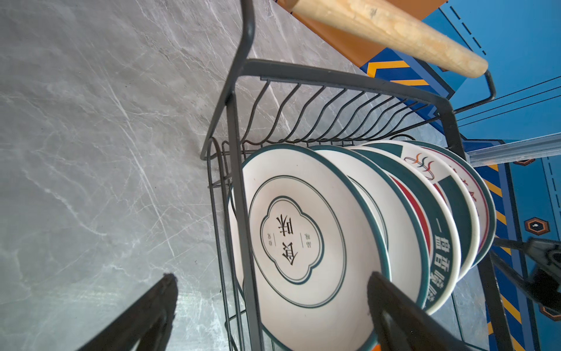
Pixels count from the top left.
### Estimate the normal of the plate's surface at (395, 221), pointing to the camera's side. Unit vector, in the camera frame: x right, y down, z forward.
[-0.41, -0.27, -0.87]

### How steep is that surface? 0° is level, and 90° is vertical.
55 degrees

